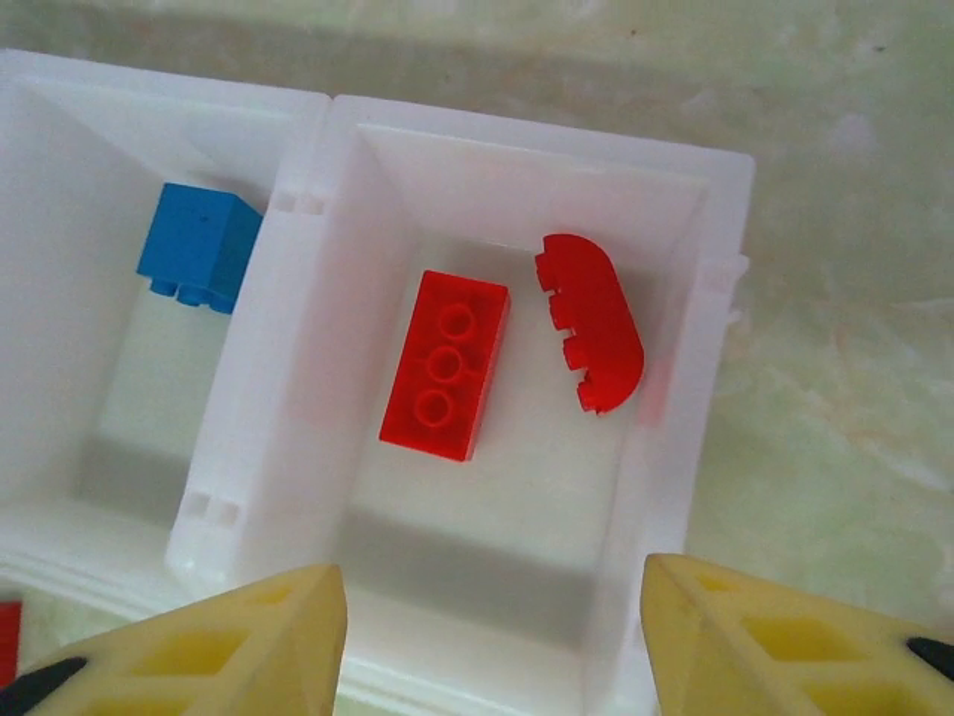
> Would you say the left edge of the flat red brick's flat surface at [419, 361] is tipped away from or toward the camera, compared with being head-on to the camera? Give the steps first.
Normal (right, down, forward): (-0.09, -0.12, -0.99)
Result: Away from the camera
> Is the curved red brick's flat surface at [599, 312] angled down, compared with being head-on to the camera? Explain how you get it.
Normal (right, down, forward): (-0.14, -0.18, -0.97)
Result: No
